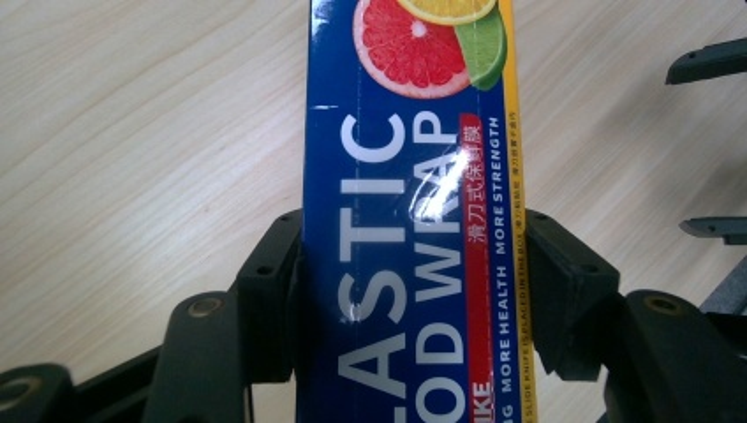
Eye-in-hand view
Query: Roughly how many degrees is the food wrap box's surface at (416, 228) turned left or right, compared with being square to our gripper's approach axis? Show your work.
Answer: Normal (right, down, forward): x=0.03, y=-0.18, z=-0.98
Fingers: x=0.00, y=-0.30, z=0.95
Result: right by 2 deg
